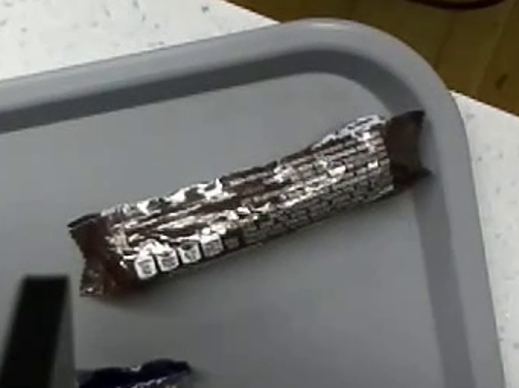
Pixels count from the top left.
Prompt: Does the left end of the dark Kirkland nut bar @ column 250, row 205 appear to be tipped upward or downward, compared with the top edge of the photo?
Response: down

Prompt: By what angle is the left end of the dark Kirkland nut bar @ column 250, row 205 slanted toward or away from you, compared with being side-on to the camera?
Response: 2° toward

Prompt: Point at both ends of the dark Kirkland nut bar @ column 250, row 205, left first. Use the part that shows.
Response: column 74, row 271 and column 432, row 139

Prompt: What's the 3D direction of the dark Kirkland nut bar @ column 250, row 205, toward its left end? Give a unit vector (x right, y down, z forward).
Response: [-0.94, 0.35, -0.05]

